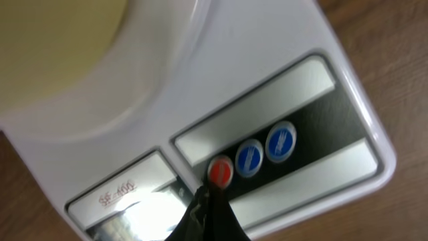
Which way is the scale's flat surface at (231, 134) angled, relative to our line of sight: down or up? down
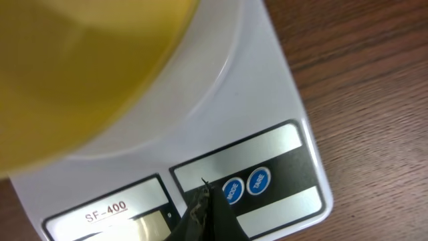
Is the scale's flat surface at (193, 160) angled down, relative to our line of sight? yes
